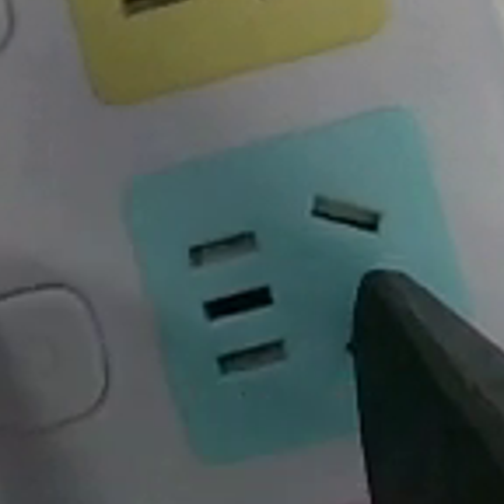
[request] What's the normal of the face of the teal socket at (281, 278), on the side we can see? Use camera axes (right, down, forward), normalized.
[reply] (-0.02, 0.06, -1.00)
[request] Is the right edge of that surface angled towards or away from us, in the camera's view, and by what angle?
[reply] 0°
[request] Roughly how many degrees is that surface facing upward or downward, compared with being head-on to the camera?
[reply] down by 5°
